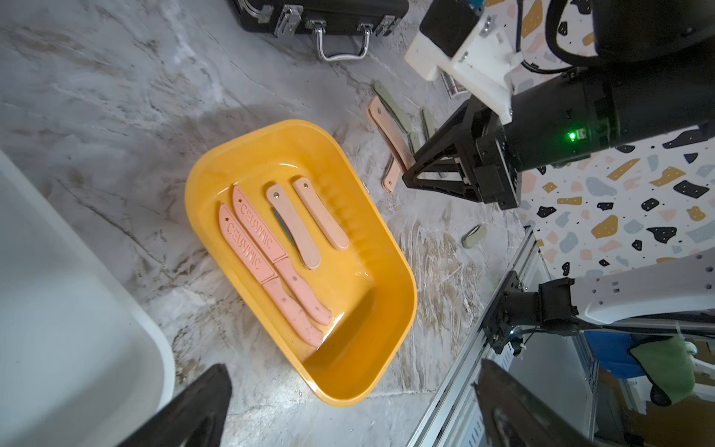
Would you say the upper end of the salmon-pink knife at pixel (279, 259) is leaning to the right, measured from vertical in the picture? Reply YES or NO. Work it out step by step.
Ends: upper (229, 188); lower (326, 325)
Result: NO

